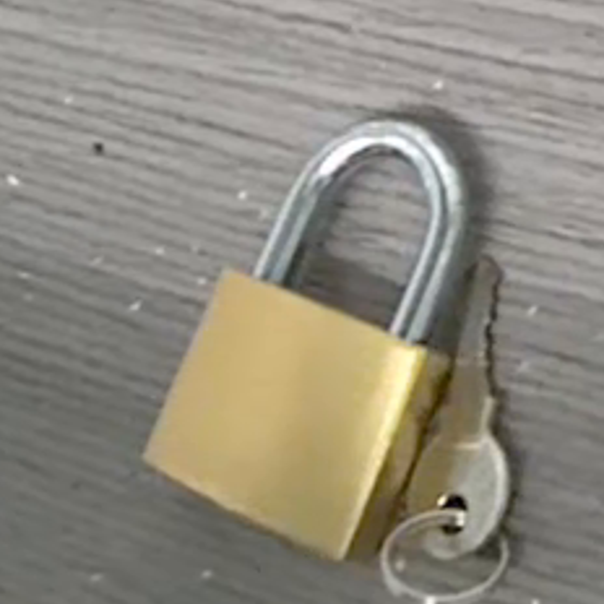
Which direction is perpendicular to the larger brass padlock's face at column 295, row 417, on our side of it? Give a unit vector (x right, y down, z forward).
[-0.57, -0.19, -0.80]
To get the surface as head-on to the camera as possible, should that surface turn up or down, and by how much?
Turn it 10° down
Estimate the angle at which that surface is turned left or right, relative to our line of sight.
36° left
